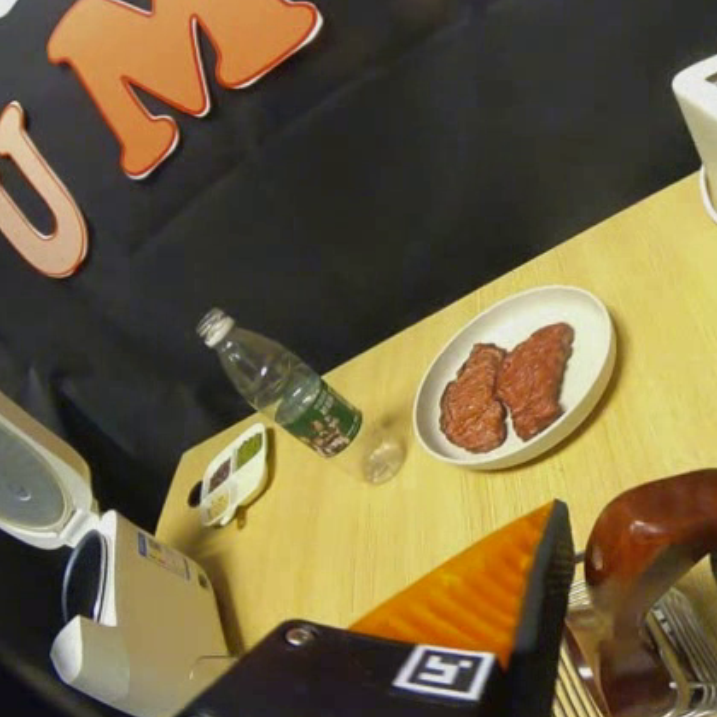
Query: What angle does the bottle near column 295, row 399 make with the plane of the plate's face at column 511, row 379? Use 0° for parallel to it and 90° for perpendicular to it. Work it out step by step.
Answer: Ends: left column 205, row 315; right column 394, row 474
Axis, right to left (right, down, forward): (-0.68, -0.67, -0.29)
Other normal: (-0.66, -0.62, -0.42)
Result: 82 deg
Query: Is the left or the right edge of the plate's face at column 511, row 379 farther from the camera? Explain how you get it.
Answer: Normal (right, down, forward): (-0.66, -0.62, -0.42)
Result: Left
